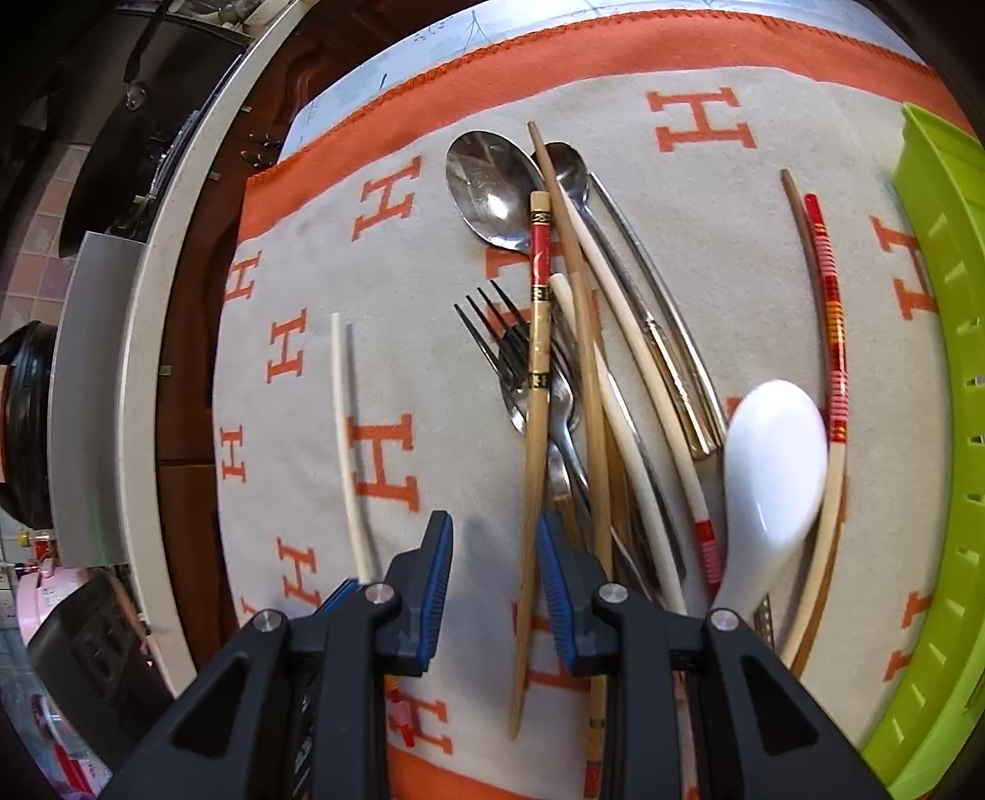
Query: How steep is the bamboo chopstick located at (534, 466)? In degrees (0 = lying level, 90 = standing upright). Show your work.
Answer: Ends: upper (540, 191); lower (512, 738)
Axis, lower to upper (right, down, forward): (0.03, -1.00, -0.01)
Up: (-0.45, -0.09, -0.89)
Result: 5°.
